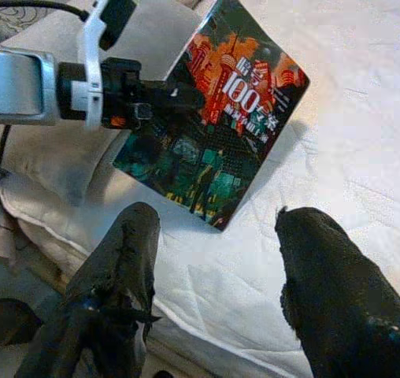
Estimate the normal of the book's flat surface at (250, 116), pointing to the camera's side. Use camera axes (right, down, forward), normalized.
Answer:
[0.40, 0.22, -0.89]
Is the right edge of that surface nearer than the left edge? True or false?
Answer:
False
